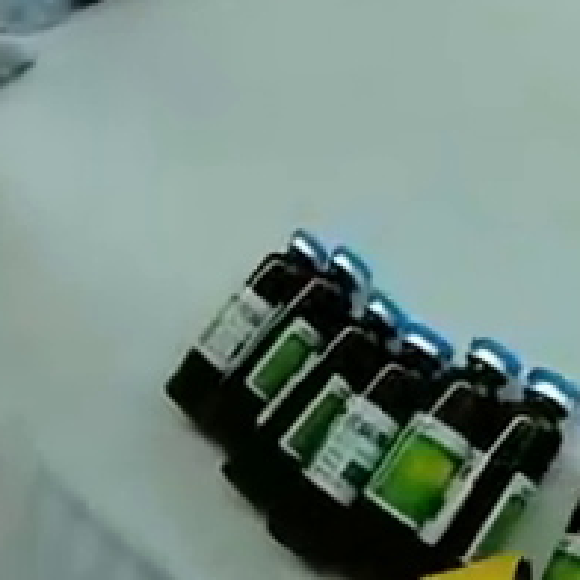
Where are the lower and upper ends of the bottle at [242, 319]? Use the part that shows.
[174, 404] and [314, 237]

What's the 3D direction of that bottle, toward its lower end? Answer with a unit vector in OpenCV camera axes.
[-0.67, 0.73, -0.12]

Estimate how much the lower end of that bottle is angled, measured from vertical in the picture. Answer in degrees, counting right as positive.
-40

